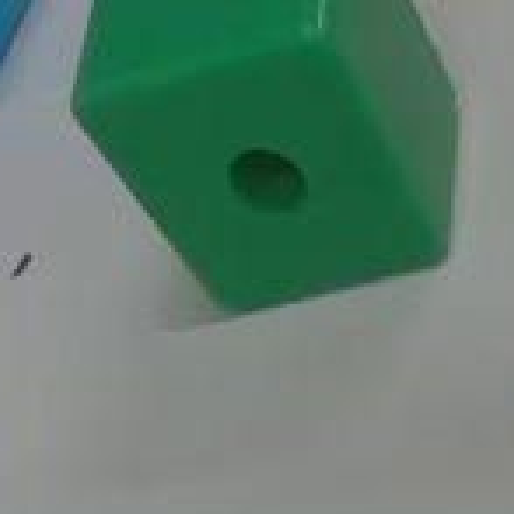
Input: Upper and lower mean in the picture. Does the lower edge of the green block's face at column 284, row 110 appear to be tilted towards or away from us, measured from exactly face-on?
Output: Away.
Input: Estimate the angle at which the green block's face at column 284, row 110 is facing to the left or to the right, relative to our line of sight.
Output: Left by 8 degrees.
